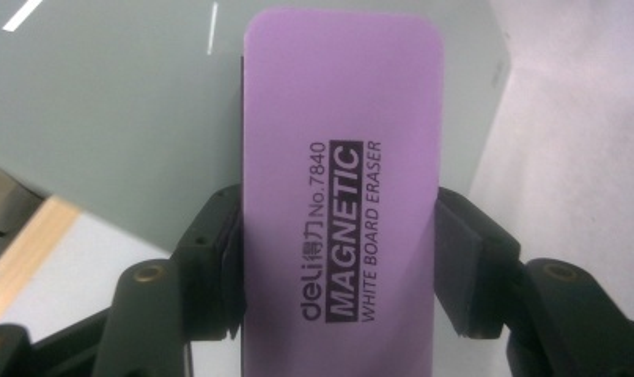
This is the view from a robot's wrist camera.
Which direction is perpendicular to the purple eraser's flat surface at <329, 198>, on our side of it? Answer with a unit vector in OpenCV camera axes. [0.12, 0.03, -0.99]
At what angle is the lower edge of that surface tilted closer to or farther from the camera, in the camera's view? 3 degrees farther.
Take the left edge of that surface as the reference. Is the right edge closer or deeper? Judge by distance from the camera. Deeper.
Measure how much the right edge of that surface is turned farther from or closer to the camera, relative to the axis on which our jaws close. 4 degrees farther.
